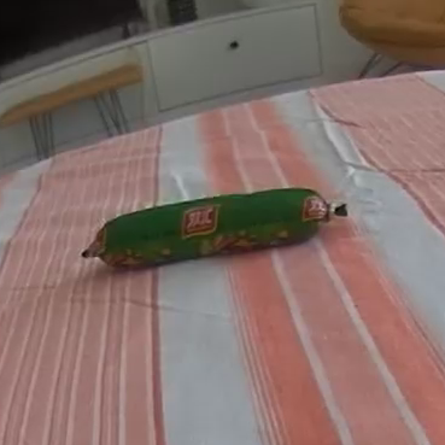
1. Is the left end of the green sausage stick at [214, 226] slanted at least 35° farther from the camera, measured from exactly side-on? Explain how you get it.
Ends: left [83, 252]; right [347, 209]
Axis, right to left (right, down, forward): x=-0.96, y=0.12, z=0.25
Result: no
